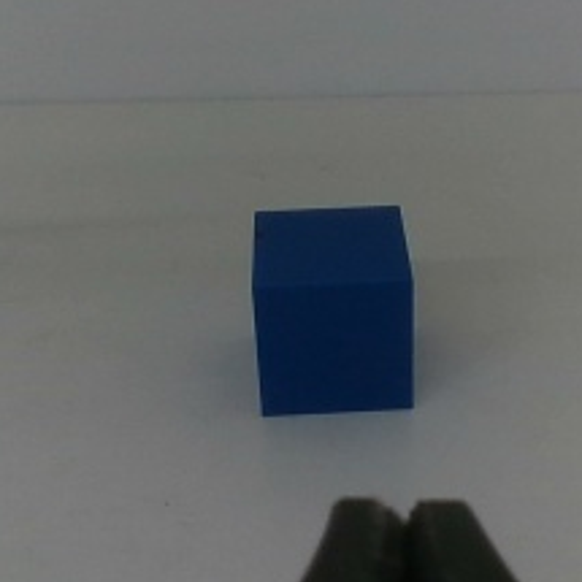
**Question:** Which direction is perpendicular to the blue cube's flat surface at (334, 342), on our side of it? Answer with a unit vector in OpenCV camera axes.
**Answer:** [0.01, 0.55, -0.83]

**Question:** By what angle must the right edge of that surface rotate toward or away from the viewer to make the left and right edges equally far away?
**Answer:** turn it toward the viewer by 3°

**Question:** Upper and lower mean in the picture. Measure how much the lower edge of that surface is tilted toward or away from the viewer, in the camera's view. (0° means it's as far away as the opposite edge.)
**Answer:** away by 36°

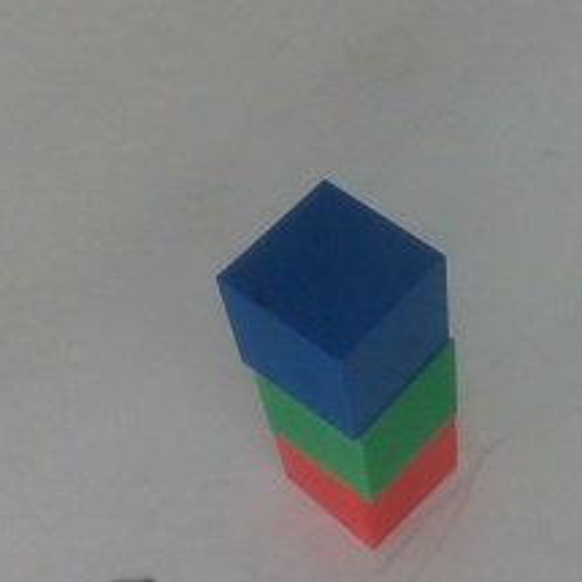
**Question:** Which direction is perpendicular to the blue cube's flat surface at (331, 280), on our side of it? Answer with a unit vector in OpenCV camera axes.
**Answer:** [-0.14, -0.52, -0.84]

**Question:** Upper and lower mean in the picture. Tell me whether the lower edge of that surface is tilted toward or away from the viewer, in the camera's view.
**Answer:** toward

